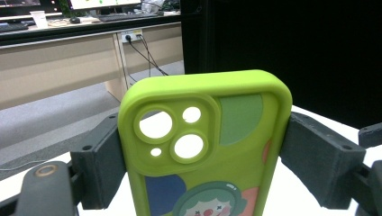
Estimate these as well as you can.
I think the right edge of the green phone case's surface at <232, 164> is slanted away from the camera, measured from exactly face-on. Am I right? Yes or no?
yes
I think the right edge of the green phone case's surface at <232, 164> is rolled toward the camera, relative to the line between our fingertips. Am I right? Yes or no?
no
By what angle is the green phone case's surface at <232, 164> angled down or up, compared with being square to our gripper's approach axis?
6° down
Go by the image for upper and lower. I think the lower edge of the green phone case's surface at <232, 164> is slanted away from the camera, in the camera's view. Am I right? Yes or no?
yes
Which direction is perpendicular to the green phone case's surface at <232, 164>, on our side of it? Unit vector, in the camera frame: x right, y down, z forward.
[0.18, 0.39, -0.90]
